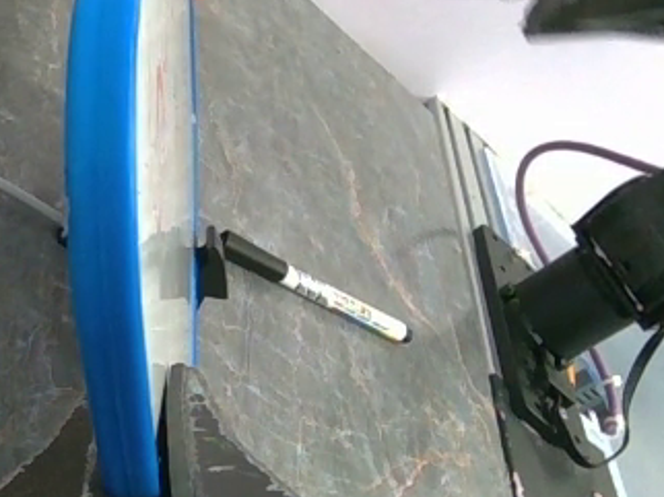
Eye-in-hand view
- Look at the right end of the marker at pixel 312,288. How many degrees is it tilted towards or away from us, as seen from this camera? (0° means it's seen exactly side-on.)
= 43° away
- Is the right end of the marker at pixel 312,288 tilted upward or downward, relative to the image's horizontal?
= Down
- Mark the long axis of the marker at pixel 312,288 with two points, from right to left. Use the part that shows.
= 410,337 and 217,241
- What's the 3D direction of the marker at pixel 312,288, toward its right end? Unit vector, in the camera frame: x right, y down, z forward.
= x=0.64, y=0.36, z=0.67
